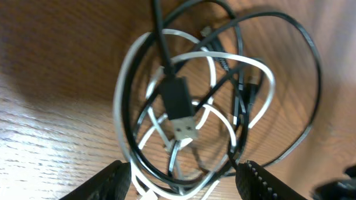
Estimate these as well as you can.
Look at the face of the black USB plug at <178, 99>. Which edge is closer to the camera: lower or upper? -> Upper
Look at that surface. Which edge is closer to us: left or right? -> Right
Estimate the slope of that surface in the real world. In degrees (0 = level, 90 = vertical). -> 42 degrees
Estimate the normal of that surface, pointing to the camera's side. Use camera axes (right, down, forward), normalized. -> x=-0.15, y=0.23, z=-0.96
